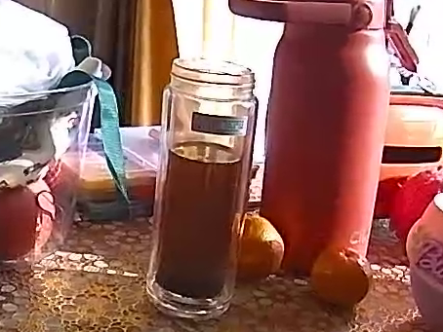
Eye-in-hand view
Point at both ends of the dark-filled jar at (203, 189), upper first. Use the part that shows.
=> (213, 59) and (190, 319)
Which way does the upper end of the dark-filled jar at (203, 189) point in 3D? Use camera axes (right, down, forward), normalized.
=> (0.10, -0.93, -0.35)
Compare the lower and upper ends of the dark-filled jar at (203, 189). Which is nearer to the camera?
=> Upper.
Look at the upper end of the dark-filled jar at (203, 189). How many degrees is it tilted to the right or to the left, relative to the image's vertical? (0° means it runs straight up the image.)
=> Right by 5°.
